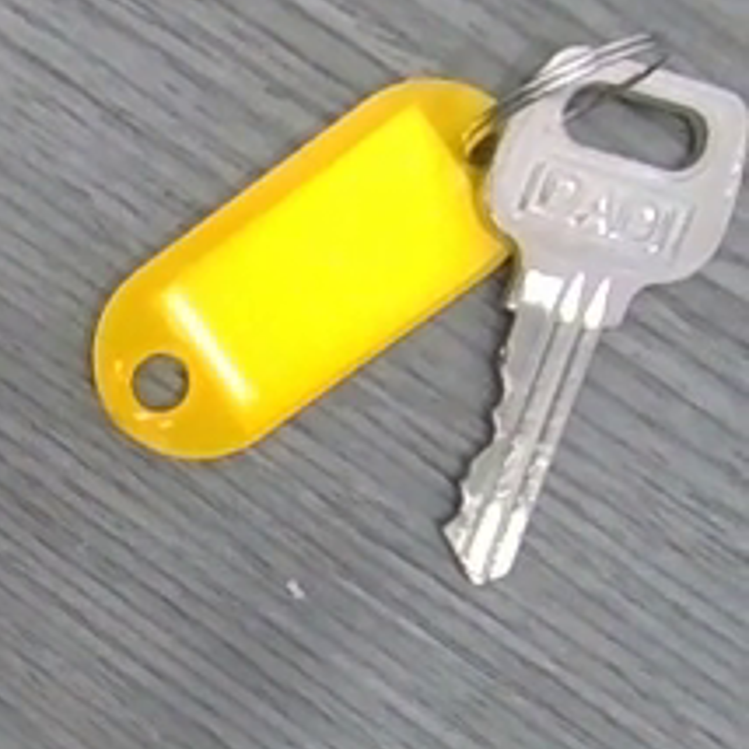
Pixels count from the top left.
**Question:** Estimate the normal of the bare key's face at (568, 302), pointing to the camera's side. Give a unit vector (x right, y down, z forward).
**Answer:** x=0.44, y=0.00, z=-0.90

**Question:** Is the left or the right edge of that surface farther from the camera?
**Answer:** Right.

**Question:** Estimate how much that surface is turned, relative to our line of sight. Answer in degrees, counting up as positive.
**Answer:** 2

